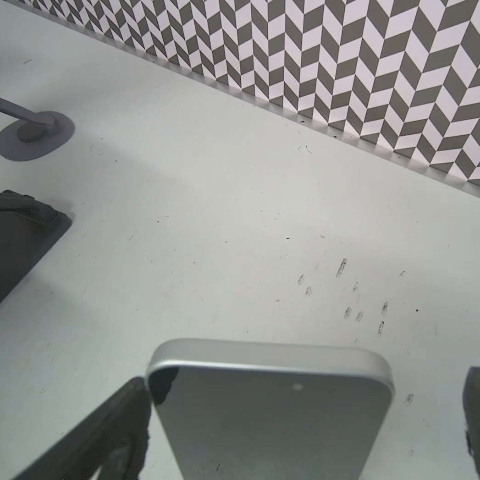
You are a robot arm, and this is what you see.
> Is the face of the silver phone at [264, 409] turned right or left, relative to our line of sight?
left
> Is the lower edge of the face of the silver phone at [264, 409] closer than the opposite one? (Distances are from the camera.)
no
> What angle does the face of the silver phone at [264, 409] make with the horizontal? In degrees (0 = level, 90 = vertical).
70 degrees
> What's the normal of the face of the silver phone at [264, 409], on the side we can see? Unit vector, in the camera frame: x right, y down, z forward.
[-0.16, 0.61, -0.78]
